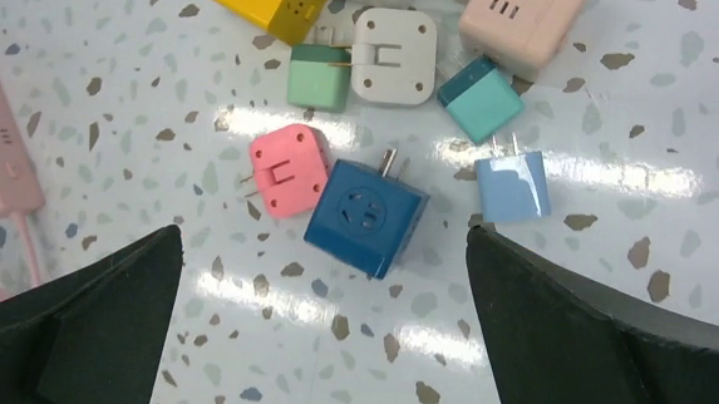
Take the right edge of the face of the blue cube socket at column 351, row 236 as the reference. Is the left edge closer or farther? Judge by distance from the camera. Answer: Farther
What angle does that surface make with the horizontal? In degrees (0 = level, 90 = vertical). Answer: 1 deg
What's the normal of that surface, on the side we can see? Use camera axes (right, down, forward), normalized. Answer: x=-0.27, y=0.04, z=-0.96
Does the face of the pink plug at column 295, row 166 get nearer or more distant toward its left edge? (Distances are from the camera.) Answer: More distant
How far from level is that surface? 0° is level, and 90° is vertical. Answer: 0 deg
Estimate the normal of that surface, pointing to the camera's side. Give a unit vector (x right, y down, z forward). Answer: x=-0.25, y=0.03, z=-0.97
